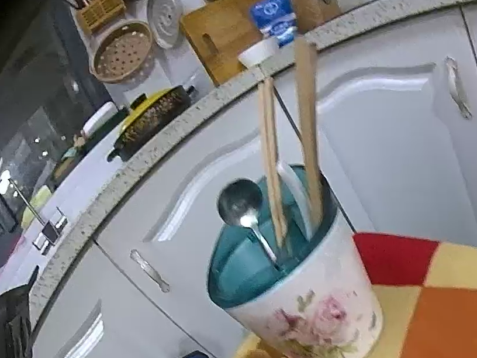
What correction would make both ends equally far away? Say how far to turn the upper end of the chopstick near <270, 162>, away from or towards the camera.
Turn it 3 degrees towards the camera.

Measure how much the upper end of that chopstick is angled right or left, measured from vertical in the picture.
6 degrees left.

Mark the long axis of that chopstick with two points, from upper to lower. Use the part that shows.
<265, 77> and <283, 247>

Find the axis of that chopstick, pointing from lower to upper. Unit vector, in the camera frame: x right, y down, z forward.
[-0.19, -0.98, 0.02]

